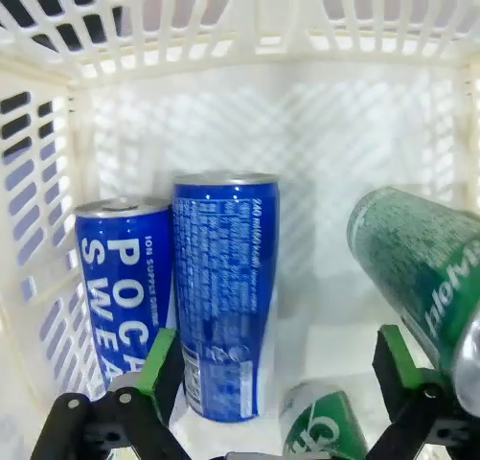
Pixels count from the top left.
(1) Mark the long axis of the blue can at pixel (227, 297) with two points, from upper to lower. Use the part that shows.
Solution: (228, 172) and (227, 422)
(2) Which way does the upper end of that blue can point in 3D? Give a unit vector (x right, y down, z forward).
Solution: [0.02, -0.98, -0.21]
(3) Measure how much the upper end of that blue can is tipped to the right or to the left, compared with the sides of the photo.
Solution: 0°
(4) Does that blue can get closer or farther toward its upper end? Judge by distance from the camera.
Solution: Closer
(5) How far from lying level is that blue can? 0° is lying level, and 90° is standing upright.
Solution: 2°
